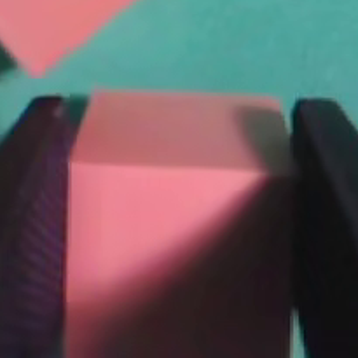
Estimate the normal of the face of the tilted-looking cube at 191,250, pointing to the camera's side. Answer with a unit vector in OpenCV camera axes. x=-0.02, y=0.37, z=-0.93
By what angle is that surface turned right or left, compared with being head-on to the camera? Left by 1°.
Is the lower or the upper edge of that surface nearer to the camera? The upper edge.
